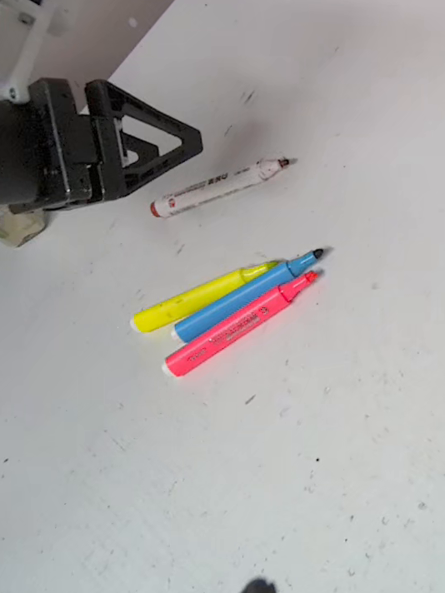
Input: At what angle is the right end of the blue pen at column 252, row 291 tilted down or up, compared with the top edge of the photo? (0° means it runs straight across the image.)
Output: 30° up
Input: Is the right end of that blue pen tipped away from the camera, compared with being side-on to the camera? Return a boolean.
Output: false
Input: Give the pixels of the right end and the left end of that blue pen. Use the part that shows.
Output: column 323, row 250 and column 176, row 335
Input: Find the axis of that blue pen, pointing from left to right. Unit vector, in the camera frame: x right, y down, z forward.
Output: (0.82, -0.46, -0.35)
